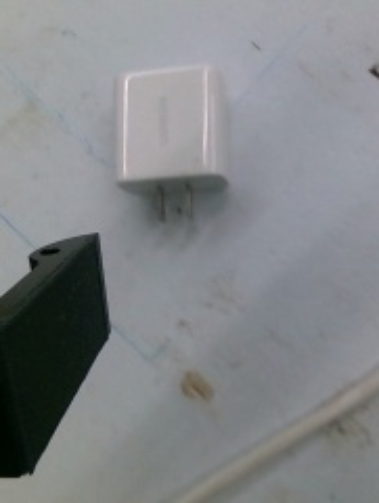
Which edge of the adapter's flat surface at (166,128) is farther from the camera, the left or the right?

The left edge.

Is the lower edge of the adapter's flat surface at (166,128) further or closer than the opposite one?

Closer.

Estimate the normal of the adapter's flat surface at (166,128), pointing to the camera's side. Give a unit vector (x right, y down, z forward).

[-0.23, -0.10, -0.97]

